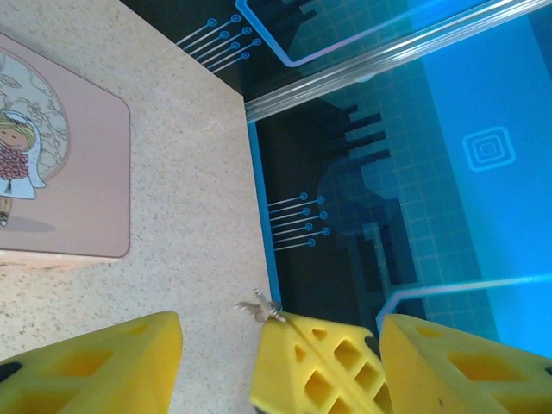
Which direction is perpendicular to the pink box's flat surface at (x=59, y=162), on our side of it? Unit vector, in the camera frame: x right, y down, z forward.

[0.88, -0.23, -0.42]

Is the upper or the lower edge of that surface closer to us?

The lower edge.

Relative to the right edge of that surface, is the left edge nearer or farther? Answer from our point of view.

Nearer.

